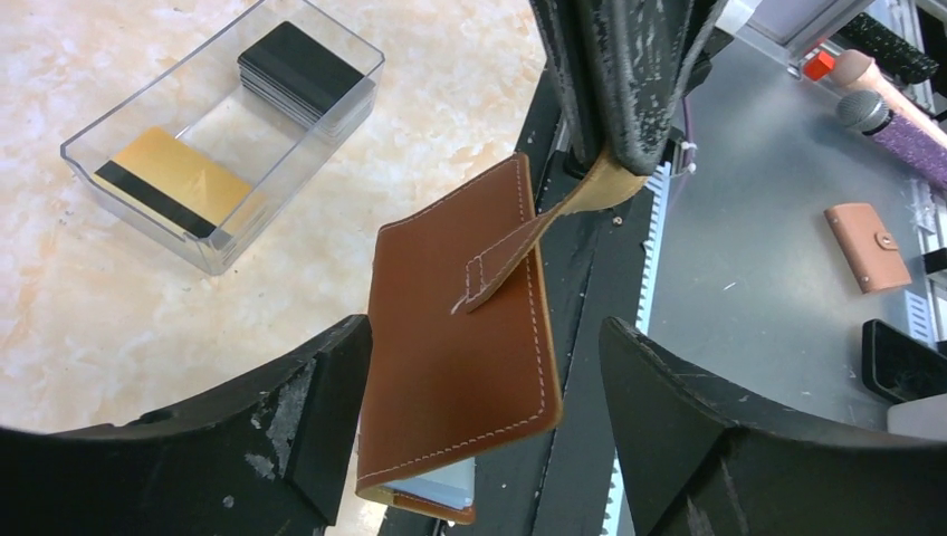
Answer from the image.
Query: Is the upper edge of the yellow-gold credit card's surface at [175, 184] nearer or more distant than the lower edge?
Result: more distant
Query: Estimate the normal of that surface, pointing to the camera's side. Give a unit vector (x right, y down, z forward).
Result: (0.33, -0.35, -0.88)
